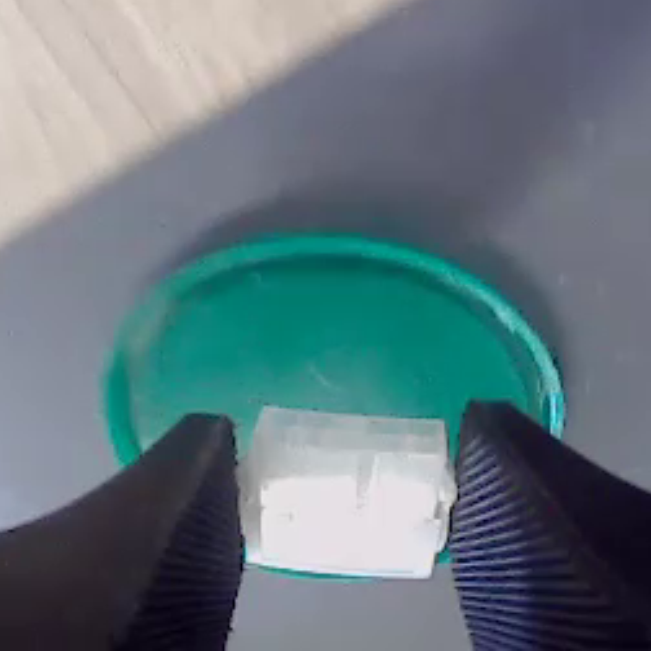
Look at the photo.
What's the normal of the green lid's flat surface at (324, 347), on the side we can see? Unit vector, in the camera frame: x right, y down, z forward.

[-0.05, 0.38, -0.92]

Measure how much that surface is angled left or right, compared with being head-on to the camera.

3° left

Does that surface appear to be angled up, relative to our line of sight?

nope

